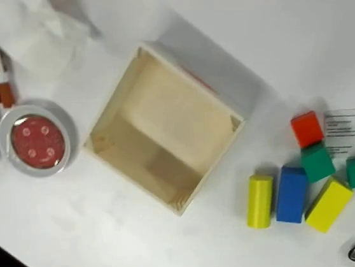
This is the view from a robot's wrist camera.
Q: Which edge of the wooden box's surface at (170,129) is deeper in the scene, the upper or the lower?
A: the lower edge
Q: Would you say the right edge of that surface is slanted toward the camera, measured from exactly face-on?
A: yep
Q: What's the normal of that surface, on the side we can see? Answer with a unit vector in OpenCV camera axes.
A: [-0.18, 0.15, -0.97]
